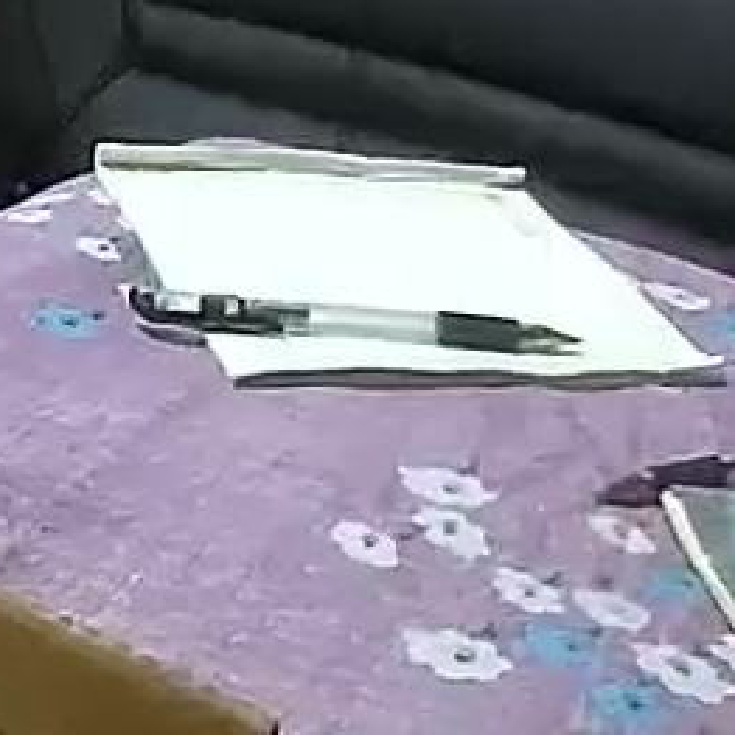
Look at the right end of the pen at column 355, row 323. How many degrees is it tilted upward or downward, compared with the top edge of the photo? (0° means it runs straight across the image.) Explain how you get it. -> Ends: right column 579, row 342; left column 130, row 311
Result: Down by 4 degrees.
